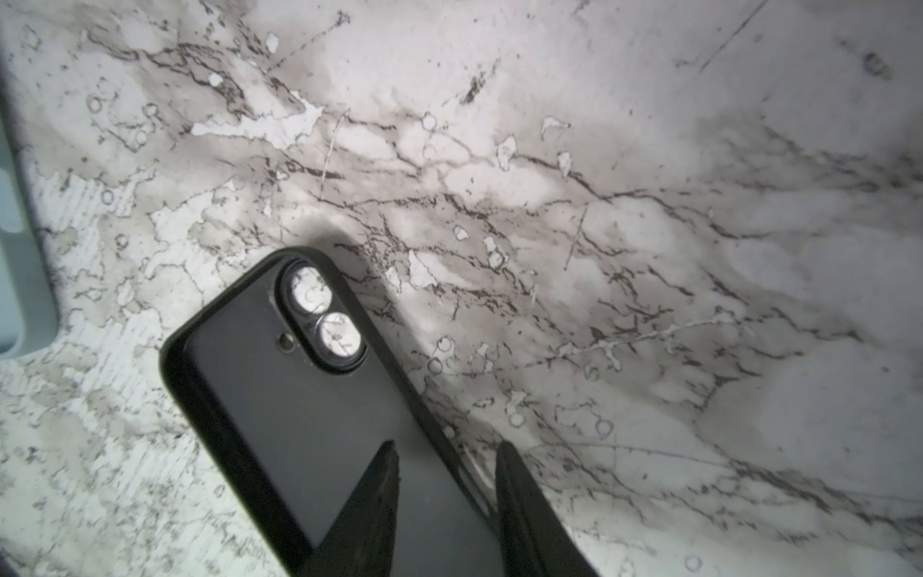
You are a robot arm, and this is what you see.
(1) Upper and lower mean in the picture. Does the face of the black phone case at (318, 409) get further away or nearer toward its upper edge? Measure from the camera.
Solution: Nearer.
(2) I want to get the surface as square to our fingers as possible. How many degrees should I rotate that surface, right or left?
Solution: Turn it 6 degrees right.
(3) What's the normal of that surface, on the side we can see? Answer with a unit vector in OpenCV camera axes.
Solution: [-0.05, 0.12, -0.99]
